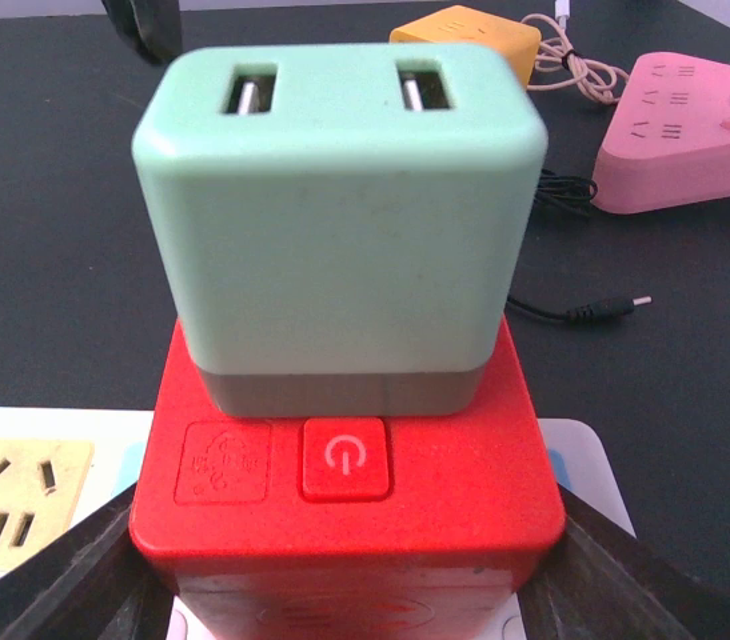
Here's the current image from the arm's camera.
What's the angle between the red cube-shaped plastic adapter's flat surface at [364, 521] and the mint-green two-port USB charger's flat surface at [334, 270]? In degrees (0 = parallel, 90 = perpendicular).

88 degrees.

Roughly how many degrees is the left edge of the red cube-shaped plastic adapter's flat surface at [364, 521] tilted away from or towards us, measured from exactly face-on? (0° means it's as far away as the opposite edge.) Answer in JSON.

{"direction": "towards", "degrees": 2}

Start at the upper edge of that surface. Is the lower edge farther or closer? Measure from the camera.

Closer.

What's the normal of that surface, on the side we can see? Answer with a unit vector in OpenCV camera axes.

(0.03, -0.67, -0.74)

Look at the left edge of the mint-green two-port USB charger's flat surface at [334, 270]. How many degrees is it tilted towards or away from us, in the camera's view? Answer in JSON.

{"direction": "towards", "degrees": 1}

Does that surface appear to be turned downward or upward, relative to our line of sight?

Down.

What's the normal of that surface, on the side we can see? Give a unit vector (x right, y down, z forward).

(0.06, 0.71, -0.70)

